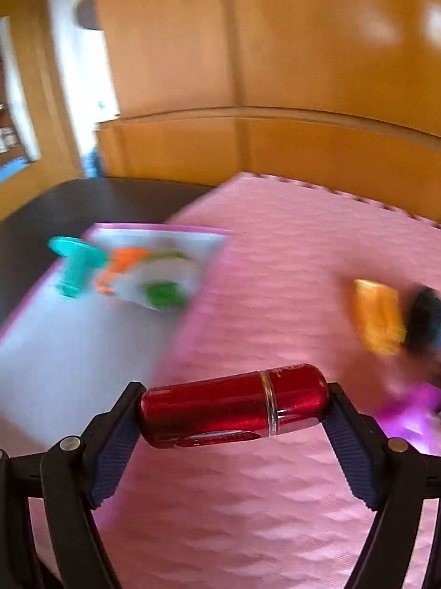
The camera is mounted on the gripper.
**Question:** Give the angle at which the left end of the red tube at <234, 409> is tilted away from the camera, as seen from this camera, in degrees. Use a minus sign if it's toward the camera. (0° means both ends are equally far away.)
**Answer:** -1

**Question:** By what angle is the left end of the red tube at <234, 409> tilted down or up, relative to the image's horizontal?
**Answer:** down by 11°

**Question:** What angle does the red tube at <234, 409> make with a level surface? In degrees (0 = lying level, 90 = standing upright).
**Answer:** 0°

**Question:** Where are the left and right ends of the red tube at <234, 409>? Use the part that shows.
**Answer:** <139, 424> and <327, 387>

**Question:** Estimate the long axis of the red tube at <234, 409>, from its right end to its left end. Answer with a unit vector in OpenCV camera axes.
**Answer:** (-0.98, 0.18, -0.04)

